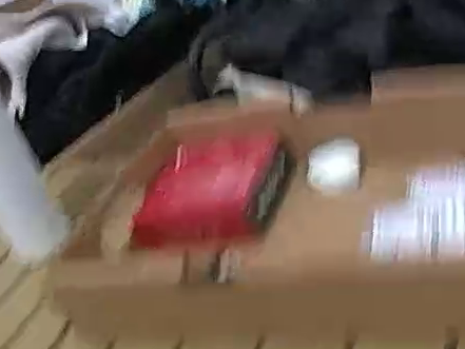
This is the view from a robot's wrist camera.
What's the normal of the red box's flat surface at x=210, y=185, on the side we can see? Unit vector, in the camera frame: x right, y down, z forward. [-0.35, -0.80, -0.48]
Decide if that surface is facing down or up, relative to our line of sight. up
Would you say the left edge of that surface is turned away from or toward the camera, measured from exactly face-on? away
